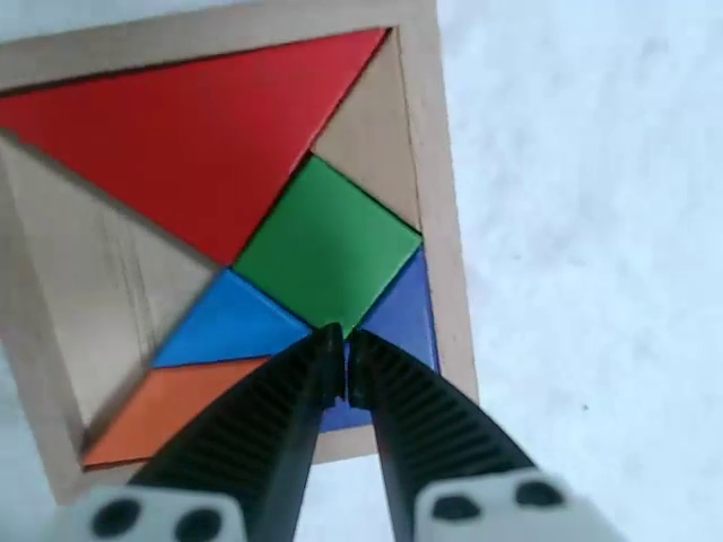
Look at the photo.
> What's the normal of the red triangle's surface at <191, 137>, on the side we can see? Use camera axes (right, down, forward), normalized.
[0.01, 0.18, -0.98]
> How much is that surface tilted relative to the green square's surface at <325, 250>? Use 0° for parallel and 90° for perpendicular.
1 deg
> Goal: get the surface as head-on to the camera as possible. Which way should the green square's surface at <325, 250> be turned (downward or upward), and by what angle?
turn it 9 deg up
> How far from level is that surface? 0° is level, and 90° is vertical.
1 deg
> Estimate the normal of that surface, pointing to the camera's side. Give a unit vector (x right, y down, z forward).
[0.01, 0.19, -0.98]
